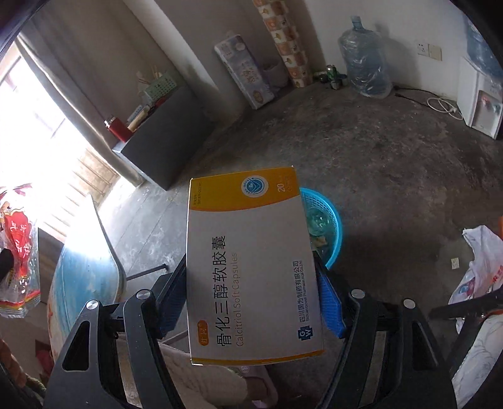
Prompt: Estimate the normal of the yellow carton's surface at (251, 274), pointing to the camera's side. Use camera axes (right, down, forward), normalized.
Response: x=-0.05, y=-0.46, z=-0.89

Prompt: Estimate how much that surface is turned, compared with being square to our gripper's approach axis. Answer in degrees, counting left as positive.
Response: 5

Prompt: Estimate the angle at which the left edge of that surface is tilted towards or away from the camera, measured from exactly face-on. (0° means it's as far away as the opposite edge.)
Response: 3° away

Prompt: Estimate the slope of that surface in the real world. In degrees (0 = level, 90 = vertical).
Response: 23°

